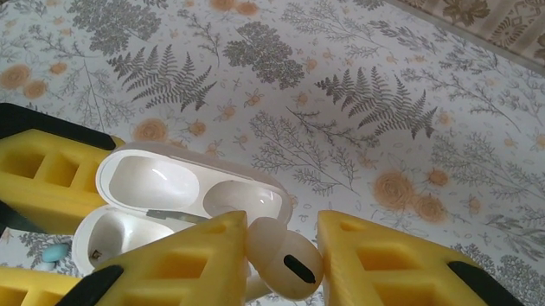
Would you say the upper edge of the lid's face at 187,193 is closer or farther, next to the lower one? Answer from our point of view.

closer

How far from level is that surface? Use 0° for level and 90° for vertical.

49 degrees

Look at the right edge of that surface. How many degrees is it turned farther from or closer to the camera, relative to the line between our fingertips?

farther by 8 degrees

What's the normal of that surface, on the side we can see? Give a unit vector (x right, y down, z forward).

[0.13, 0.43, -0.89]

